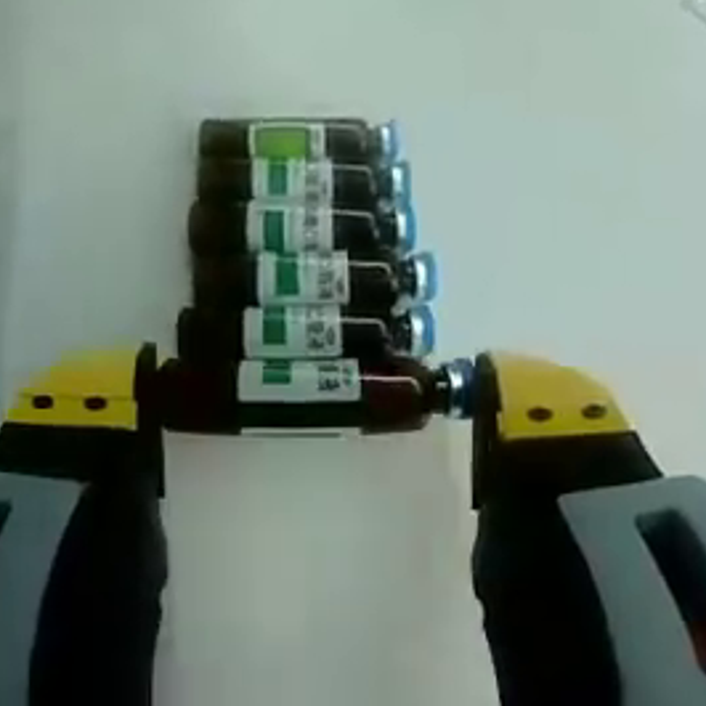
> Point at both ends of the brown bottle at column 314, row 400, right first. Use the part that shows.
column 475, row 389 and column 152, row 393
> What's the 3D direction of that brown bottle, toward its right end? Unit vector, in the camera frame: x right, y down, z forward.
(0.99, -0.03, 0.11)
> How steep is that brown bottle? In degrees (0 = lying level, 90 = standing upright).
2°
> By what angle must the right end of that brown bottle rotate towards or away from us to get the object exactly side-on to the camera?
Turn it 2° towards us
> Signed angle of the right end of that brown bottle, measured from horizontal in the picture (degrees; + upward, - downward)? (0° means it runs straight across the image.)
1
